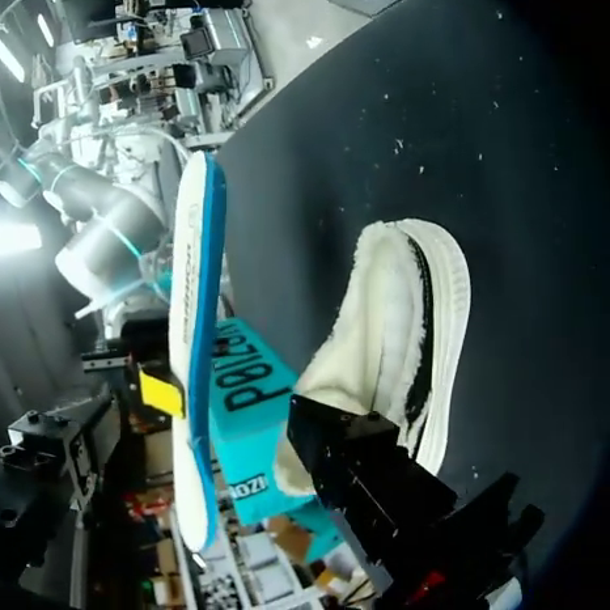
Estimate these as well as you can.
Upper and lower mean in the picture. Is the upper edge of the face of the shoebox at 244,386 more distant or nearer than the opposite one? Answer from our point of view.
more distant
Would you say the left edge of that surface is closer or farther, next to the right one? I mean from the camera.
farther
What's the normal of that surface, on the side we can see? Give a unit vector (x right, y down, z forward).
[-0.08, -0.92, -0.38]
